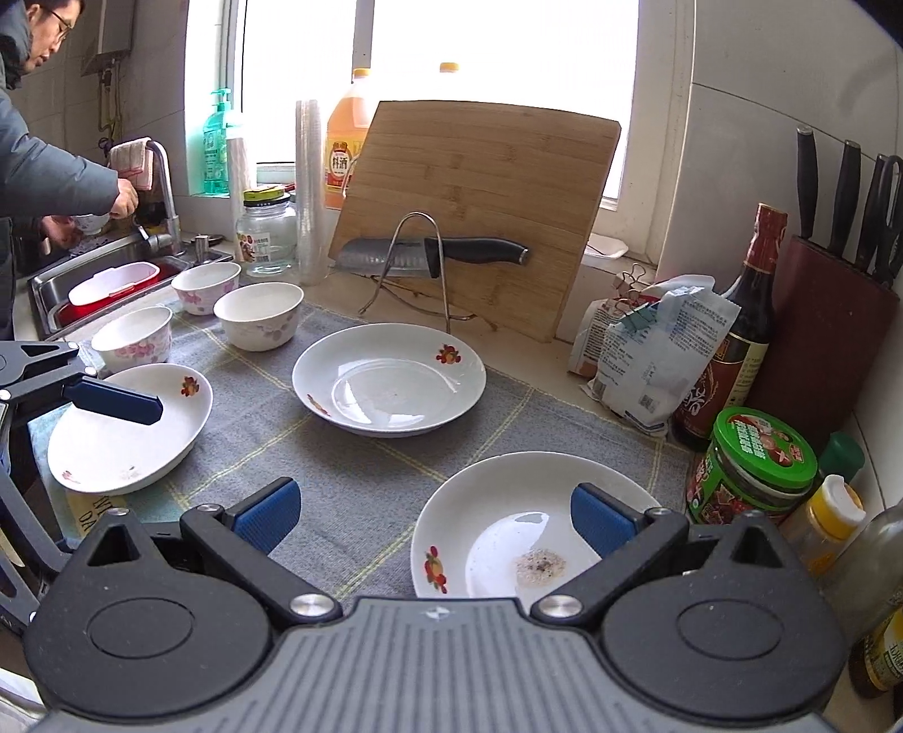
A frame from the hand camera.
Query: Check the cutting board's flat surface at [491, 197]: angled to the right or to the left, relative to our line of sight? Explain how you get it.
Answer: Normal (right, down, forward): (-0.54, 0.04, -0.84)
Result: Left
